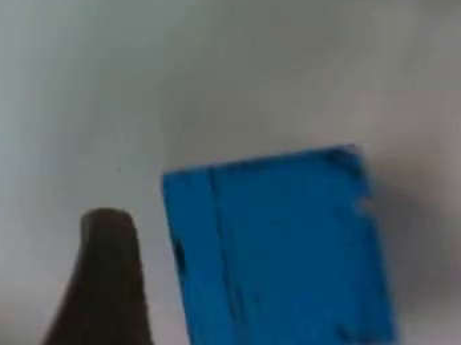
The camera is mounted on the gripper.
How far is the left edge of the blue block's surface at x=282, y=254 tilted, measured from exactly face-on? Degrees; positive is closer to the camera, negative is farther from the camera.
4
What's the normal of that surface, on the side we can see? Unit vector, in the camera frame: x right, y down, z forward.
x=0.01, y=-0.11, z=-0.99
